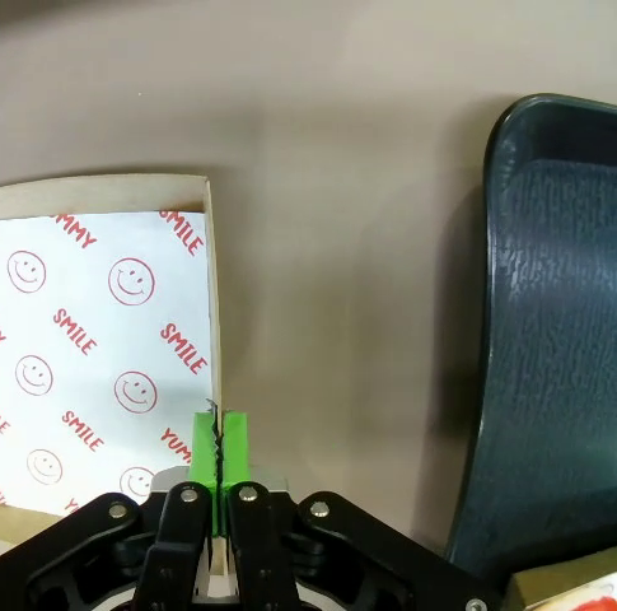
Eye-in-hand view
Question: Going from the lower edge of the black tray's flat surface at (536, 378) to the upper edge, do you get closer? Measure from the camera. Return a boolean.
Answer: True

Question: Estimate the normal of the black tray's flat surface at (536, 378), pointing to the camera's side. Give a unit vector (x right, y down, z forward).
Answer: (0.07, 0.19, -0.98)

